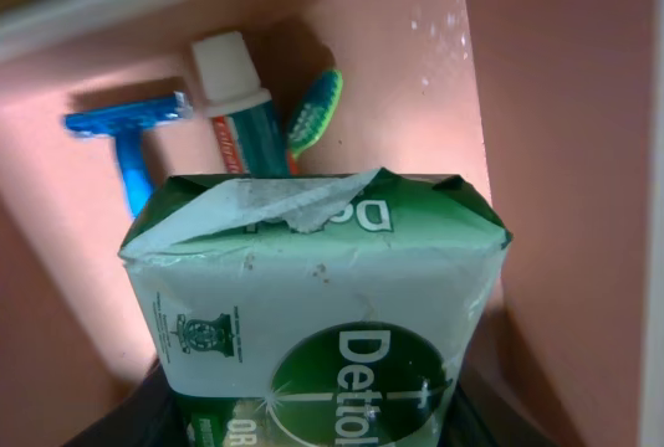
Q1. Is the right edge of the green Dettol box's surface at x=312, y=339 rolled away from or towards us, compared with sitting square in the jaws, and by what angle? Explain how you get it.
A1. Normal (right, down, forward): [0.05, 0.40, -0.91]
Line between the fingertips: [1.00, 0.01, 0.03]
Result: Away from us by 2 degrees.

